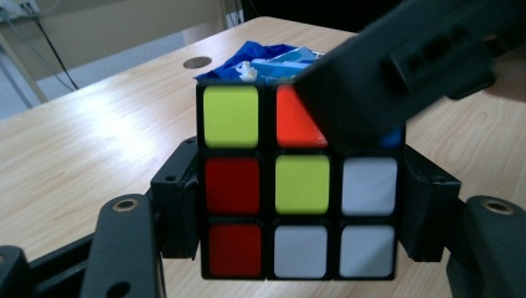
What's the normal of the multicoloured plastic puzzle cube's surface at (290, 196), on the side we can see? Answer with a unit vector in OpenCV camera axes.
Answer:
x=-0.08, y=0.17, z=-0.98
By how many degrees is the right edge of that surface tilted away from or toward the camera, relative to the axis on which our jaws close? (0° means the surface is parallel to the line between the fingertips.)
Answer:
5 degrees toward.
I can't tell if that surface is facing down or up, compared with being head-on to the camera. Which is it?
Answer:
Down.
